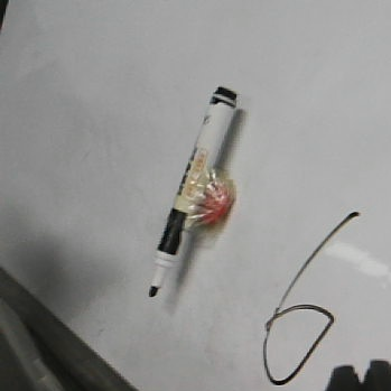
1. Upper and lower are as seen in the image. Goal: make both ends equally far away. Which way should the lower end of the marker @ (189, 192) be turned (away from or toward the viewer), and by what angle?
turn it 6 degrees toward the viewer
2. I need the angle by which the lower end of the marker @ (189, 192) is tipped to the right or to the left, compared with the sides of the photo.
21 degrees left
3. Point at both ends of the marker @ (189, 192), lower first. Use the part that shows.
(149, 295) and (228, 89)
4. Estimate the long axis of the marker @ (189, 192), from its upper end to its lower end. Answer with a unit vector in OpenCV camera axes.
(-0.36, 0.93, 0.09)
